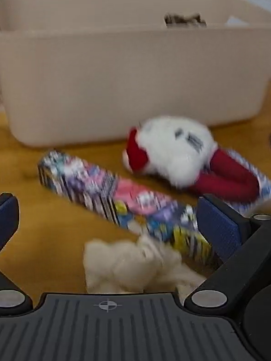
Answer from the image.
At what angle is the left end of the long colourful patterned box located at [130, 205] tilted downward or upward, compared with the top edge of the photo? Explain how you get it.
Ends: left [41, 159]; right [220, 248]
Result: 26° up
